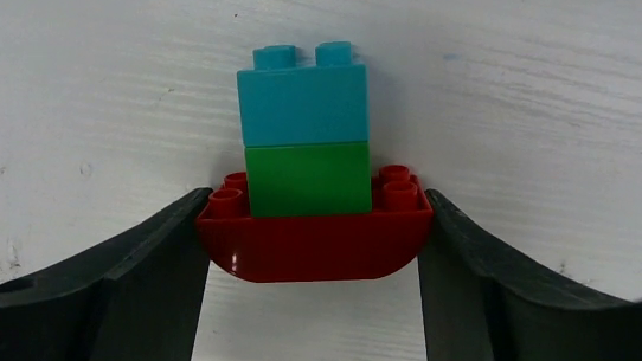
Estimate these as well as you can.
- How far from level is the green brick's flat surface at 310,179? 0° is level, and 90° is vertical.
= 2°.
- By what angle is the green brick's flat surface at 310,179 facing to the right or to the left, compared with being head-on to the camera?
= Left by 4°.
